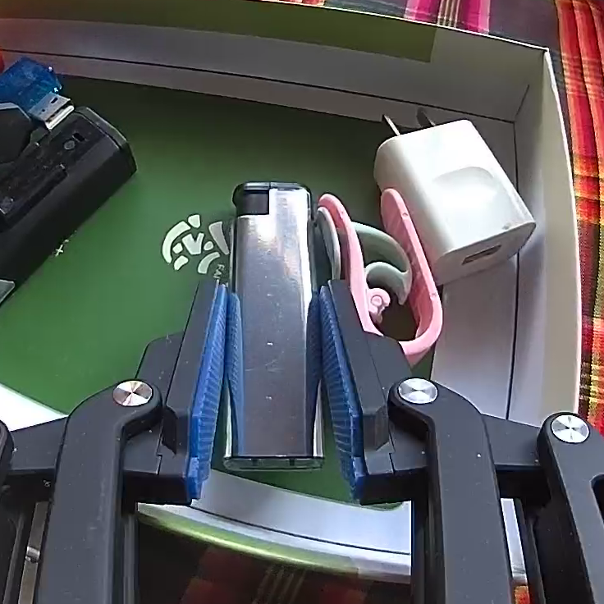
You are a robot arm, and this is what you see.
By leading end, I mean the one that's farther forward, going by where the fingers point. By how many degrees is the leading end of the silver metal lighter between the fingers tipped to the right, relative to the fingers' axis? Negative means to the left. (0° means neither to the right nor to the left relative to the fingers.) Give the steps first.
Ends: upper (269,181); lower (279,470)
Axis, lower to upper (right, down, forward): [-0.06, -0.92, 0.39]
Fingers: [-0.06, -0.50, 0.86]
Result: -2
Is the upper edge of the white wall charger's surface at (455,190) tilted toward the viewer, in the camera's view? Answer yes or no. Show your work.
Normal (right, down, forward): [-0.01, -0.39, -0.92]
Result: No
